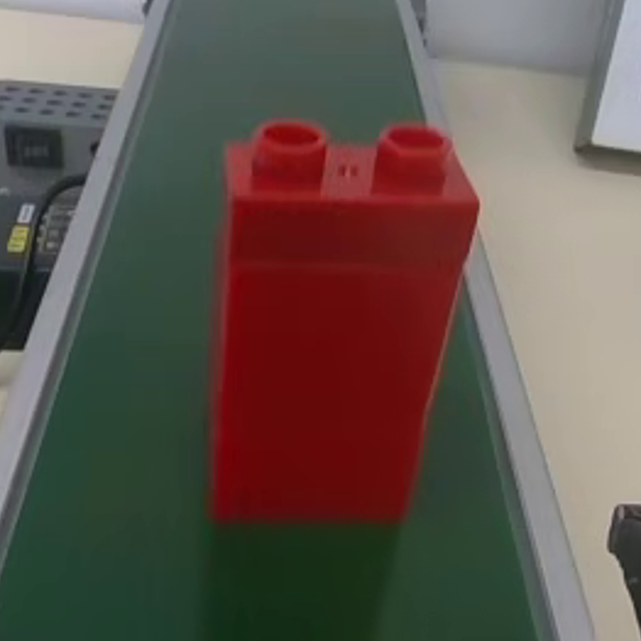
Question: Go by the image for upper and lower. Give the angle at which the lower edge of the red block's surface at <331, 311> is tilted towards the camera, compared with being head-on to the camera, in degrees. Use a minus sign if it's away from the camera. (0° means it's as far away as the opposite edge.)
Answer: -28

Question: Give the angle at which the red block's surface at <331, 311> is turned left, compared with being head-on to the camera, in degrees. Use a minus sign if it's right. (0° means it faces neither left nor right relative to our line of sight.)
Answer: -7

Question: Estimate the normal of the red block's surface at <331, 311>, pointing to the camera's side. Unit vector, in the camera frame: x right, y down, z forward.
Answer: [0.09, 0.47, -0.88]

